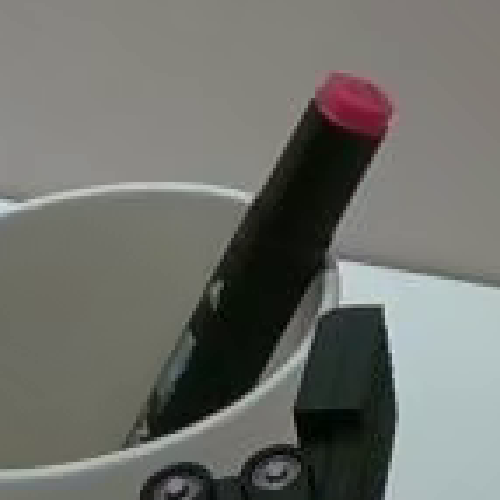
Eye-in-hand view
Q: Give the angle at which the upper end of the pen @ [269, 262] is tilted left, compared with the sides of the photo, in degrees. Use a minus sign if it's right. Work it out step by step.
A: Ends: upper [368, 82]; lower [161, 458]
Result: -29
